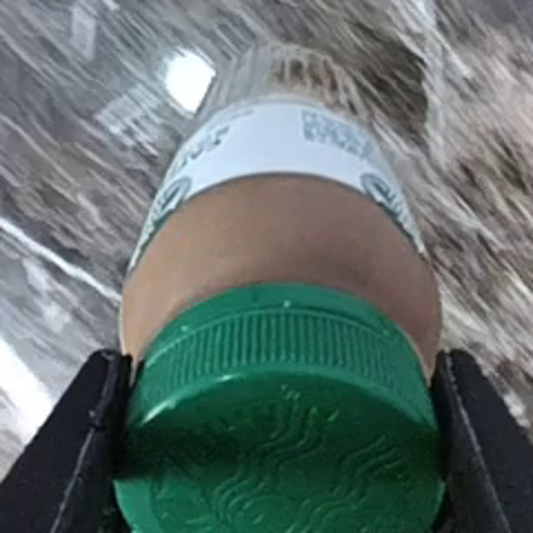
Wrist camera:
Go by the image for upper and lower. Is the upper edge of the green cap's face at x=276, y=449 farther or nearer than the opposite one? nearer
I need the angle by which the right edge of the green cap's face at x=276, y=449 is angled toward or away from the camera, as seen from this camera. 0 degrees
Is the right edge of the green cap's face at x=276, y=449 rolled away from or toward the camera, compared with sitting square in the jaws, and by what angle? 1 degree away
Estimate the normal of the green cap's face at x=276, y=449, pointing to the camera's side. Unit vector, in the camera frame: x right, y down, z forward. (-0.01, 0.41, -0.91)
